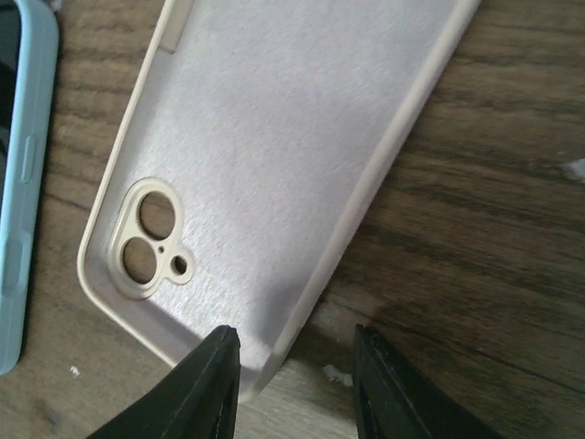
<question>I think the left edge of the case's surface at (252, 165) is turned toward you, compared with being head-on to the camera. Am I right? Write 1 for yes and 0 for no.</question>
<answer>0</answer>
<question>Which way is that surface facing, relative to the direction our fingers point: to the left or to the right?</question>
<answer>left</answer>
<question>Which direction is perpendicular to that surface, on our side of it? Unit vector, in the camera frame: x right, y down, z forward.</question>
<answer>[-0.34, 0.06, -0.94]</answer>
